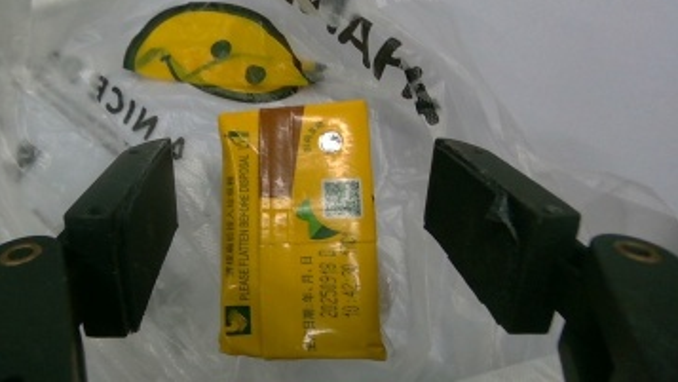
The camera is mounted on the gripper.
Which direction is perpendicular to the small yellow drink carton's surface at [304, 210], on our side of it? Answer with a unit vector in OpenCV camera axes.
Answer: x=0.04, y=-0.09, z=-1.00
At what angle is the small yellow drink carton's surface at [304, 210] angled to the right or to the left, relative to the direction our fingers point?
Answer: 7 degrees left
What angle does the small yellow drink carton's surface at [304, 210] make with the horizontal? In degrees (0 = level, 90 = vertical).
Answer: 3 degrees
